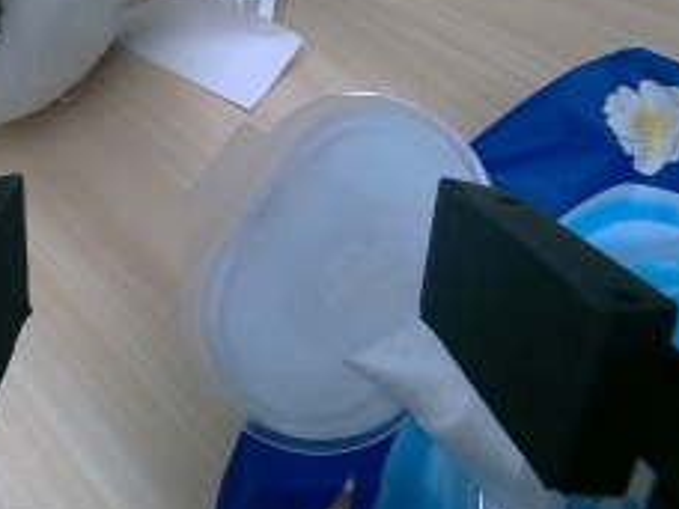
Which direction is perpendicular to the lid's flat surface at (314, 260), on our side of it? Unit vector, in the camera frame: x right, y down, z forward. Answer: [0.37, -0.11, -0.92]
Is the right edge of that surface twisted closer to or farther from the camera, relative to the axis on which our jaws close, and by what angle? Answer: 6° farther from the camera
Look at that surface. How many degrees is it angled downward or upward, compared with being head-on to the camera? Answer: 6° upward
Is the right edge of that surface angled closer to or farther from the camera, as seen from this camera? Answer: farther from the camera
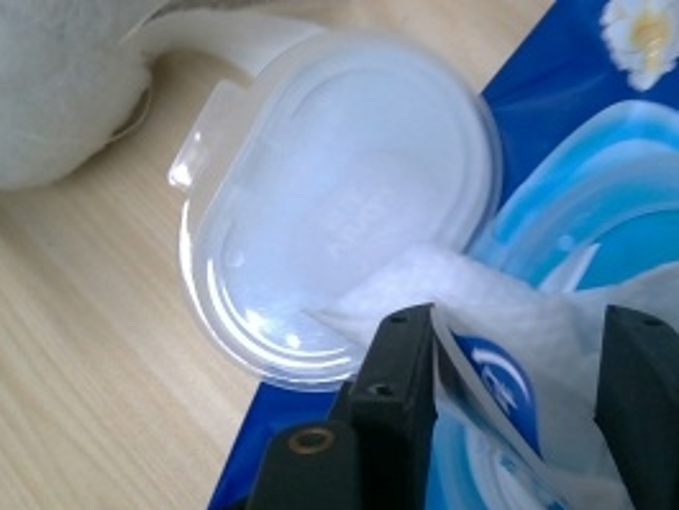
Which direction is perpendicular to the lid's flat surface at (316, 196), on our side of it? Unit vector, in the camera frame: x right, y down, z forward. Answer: [-0.13, -0.01, -0.99]
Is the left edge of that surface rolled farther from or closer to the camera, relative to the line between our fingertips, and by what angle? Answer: 5° closer to the camera
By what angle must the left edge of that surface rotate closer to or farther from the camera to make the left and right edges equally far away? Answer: turn it 10° closer to the camera
